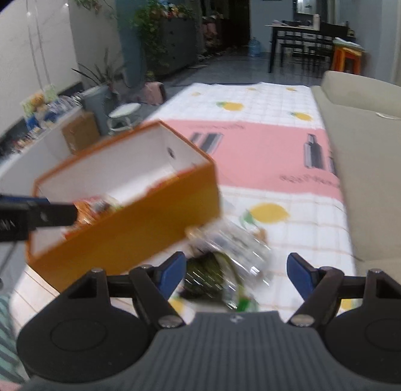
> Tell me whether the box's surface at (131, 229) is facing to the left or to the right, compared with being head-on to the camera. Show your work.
Normal (right, down, forward): (0.50, 0.51, -0.69)
Result: To the right.
